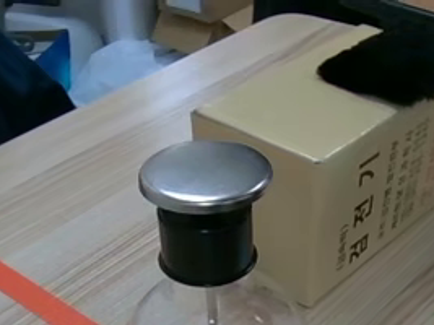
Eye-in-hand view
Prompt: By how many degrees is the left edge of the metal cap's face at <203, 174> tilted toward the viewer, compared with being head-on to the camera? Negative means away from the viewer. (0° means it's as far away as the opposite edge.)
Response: -6

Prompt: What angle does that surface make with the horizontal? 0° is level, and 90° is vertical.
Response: 2 deg.

